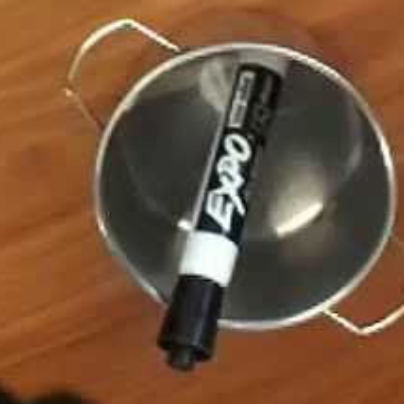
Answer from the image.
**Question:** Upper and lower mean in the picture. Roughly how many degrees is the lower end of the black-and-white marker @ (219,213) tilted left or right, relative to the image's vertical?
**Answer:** 15 degrees left.

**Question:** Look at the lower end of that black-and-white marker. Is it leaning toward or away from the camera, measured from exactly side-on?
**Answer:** Toward.

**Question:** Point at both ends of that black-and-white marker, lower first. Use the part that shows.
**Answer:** (176,369) and (261,60)

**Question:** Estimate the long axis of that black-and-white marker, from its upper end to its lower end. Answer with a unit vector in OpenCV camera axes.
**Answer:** x=-0.27, y=0.93, z=-0.26

